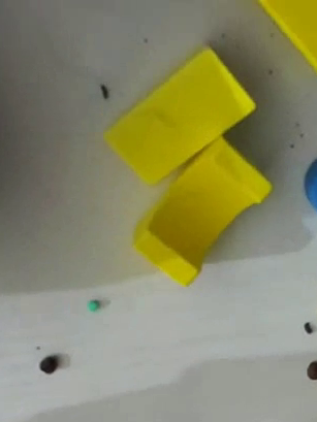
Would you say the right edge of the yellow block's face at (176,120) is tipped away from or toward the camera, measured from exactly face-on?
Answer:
toward the camera
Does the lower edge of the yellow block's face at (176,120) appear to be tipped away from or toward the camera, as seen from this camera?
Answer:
away from the camera
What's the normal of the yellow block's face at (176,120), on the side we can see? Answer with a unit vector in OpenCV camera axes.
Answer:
x=-0.24, y=0.46, z=-0.85
